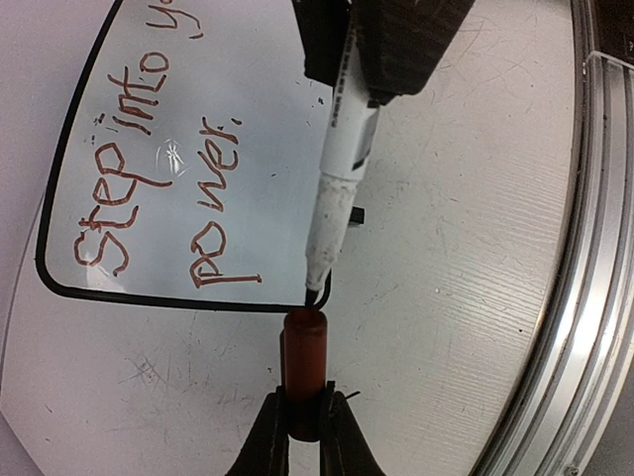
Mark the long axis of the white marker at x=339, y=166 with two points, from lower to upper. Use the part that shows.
x=313, y=306 and x=363, y=26
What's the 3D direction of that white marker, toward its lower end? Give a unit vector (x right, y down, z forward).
[-0.16, 0.89, 0.42]
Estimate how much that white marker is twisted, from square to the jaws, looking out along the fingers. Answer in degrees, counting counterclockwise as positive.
-9
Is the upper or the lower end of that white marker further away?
Lower
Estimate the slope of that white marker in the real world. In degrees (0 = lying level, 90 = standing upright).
33 degrees
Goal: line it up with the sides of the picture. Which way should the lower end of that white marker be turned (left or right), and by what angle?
Turn it 10 degrees right
